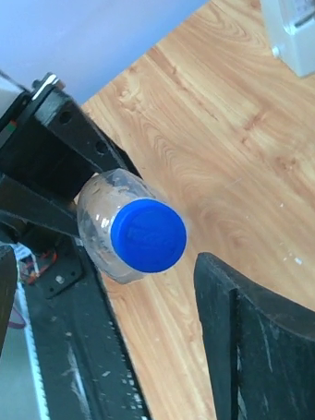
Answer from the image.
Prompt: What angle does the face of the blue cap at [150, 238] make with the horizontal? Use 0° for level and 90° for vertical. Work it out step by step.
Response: Normal (right, down, forward): x=0.18, y=-0.07, z=-0.98
Up: x=-0.47, y=-0.49, z=-0.74
Result: 48°

